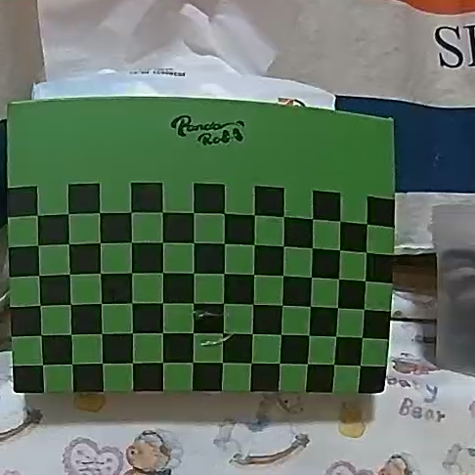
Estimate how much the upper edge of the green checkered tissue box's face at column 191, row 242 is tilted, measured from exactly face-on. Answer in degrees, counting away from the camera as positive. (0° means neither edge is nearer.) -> 1
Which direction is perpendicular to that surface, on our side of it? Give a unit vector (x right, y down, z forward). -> (0.19, -0.02, -0.98)
